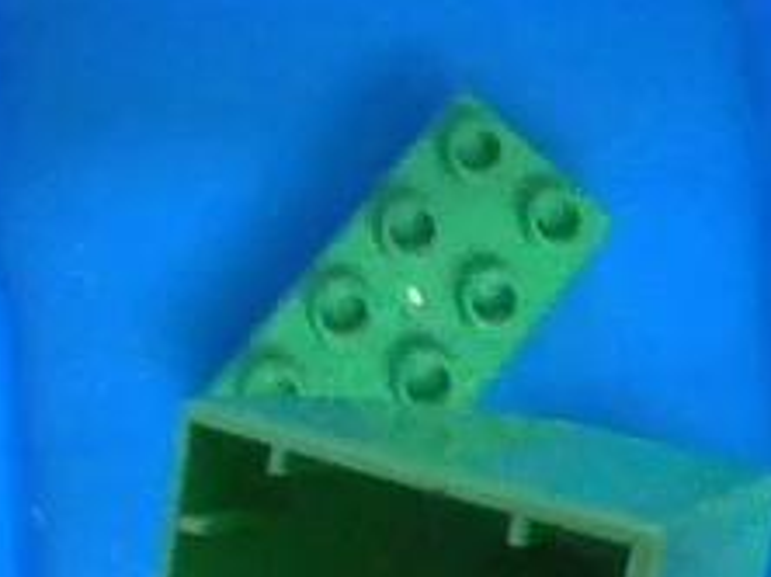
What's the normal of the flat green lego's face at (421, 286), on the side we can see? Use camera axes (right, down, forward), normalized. (0.19, -0.14, -0.97)
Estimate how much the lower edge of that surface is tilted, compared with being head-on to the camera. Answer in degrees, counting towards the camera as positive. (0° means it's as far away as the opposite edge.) 8
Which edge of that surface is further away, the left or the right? The right edge.
